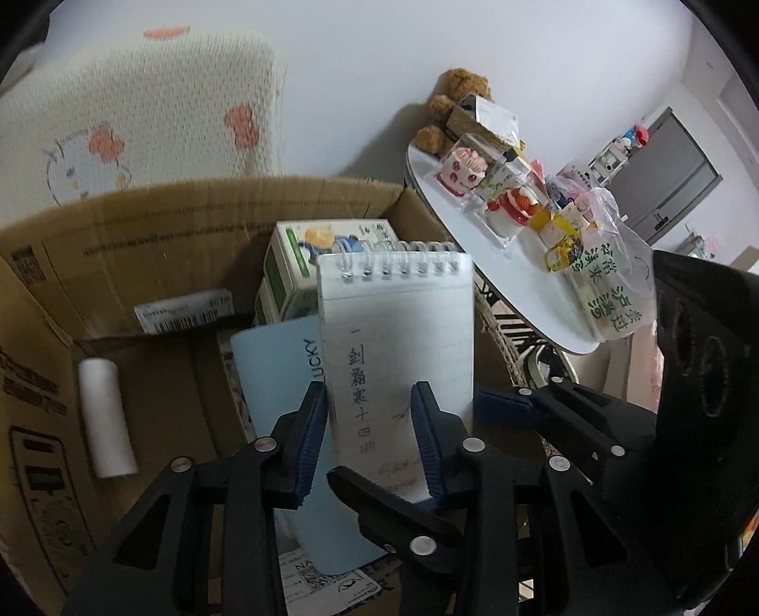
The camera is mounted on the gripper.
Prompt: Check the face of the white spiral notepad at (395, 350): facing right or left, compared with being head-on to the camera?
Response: Right.

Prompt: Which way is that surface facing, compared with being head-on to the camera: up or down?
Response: Down.

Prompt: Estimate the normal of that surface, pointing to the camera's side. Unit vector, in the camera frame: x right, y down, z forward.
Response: x=0.37, y=0.09, z=-0.92

